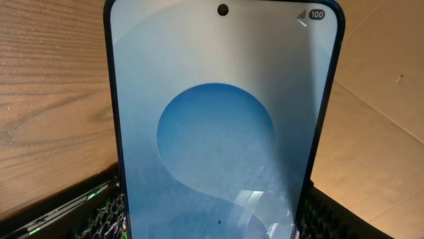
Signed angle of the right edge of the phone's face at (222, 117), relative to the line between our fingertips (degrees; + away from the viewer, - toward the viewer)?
-2
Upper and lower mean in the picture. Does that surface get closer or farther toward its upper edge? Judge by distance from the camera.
Closer.
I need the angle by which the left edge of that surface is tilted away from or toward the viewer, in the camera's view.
0 degrees.
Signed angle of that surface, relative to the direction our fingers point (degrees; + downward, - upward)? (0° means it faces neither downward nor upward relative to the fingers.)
-9
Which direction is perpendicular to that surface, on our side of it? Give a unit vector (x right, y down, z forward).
[-0.05, 0.30, -0.95]
